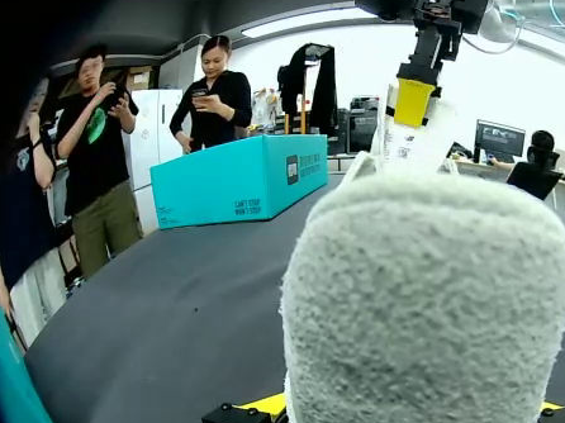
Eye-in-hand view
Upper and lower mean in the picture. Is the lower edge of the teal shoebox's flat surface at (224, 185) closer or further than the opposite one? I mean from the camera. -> further
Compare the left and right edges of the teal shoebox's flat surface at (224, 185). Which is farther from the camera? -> left
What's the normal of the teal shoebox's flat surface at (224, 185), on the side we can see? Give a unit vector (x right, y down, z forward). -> [-0.41, 0.27, -0.87]
